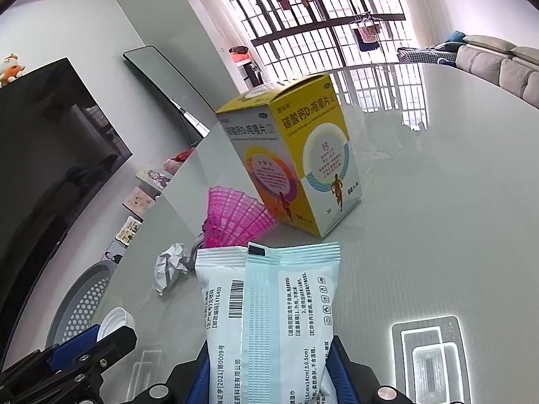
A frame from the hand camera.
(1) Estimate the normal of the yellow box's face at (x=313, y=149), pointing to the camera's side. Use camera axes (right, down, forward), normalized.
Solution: x=0.59, y=0.21, z=-0.78
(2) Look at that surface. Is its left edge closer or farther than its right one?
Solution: closer
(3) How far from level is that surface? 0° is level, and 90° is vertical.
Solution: 88 degrees
